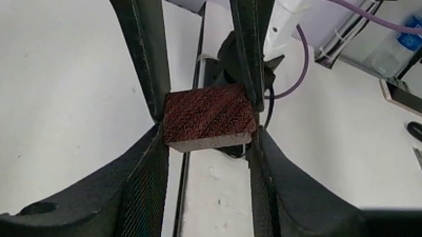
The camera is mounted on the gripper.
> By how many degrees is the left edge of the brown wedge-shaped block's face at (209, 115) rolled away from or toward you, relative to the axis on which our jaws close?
Away from me by 6°.
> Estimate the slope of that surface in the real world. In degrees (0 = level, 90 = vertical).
33°.
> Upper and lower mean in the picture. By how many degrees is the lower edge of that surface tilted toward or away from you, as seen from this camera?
Toward me by 52°.
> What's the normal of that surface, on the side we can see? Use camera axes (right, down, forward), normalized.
[-0.11, -0.77, -0.62]
